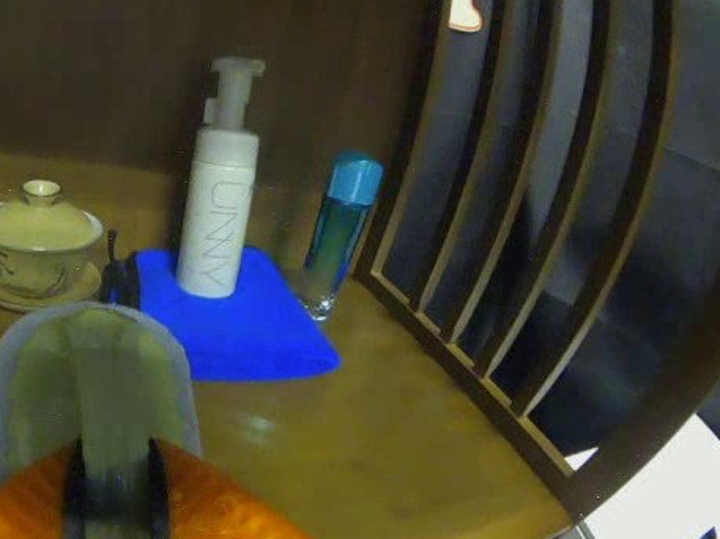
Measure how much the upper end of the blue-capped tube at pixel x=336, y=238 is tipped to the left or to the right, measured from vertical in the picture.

18 degrees right

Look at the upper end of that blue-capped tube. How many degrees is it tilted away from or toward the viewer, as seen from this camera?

25 degrees toward

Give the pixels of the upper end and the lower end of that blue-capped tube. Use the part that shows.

x=360, y=155 and x=307, y=319

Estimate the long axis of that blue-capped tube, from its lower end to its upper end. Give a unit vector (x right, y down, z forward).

(0.29, -0.85, -0.45)

